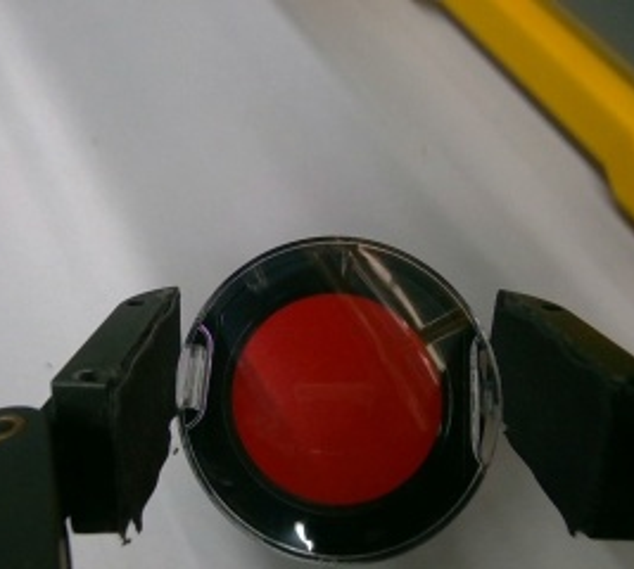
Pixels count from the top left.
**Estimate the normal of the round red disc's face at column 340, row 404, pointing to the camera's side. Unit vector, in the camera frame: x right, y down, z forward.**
[0.01, -0.28, -0.96]

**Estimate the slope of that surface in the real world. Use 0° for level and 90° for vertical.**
4°

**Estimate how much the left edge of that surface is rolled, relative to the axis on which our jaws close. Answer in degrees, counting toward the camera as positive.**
-4

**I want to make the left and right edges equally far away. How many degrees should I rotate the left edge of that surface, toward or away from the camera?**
Turn it 3° away from the camera

